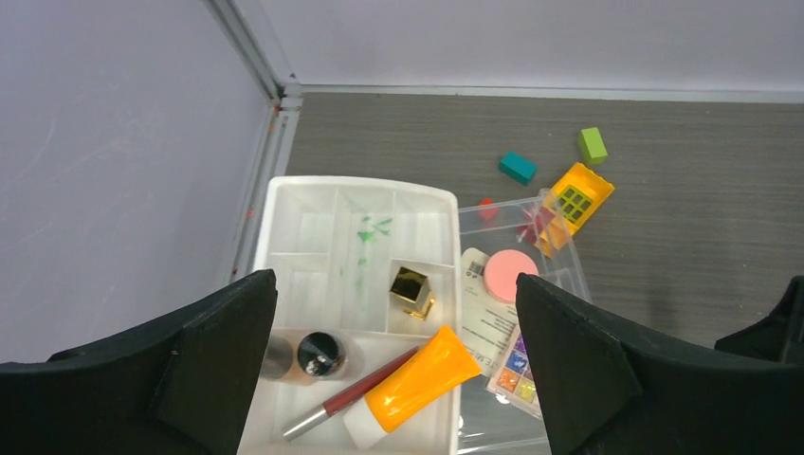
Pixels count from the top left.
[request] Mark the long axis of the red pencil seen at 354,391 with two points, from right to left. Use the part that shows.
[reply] 419,349 and 283,437
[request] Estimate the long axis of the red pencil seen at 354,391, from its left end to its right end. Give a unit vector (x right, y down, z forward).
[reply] (0.84, -0.53, 0.08)
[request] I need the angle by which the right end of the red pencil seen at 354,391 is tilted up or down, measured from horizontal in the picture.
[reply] 33 degrees up
